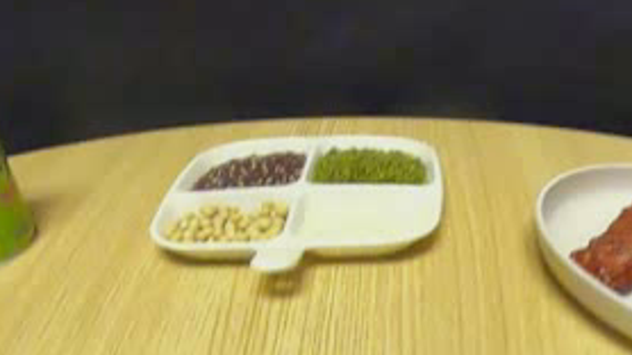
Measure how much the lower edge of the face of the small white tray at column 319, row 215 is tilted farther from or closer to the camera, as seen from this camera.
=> closer by 61 degrees
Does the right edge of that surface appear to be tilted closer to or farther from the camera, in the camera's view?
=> closer
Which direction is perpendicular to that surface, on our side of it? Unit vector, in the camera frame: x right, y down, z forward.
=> x=-0.10, y=-0.90, z=-0.43
